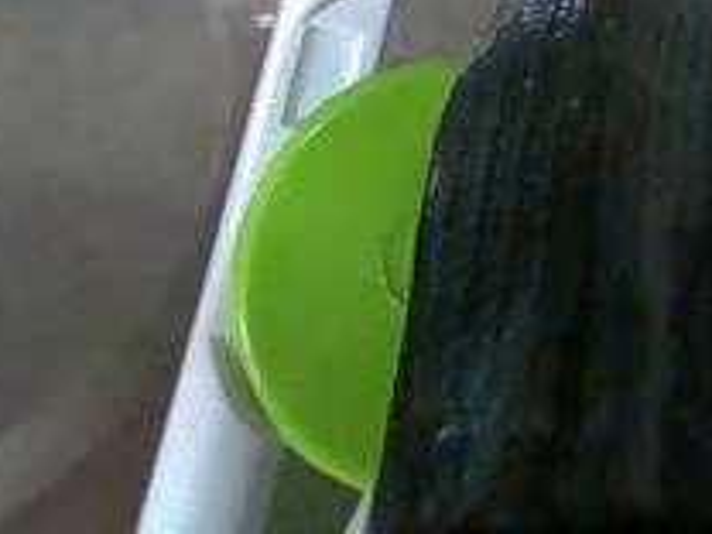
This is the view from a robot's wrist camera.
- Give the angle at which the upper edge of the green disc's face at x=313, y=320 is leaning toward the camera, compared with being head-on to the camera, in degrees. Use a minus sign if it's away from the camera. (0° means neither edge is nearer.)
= -2
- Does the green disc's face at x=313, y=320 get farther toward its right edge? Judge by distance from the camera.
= Nope.
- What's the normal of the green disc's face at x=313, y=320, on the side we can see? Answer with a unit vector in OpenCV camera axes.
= [-0.55, -0.05, -0.83]
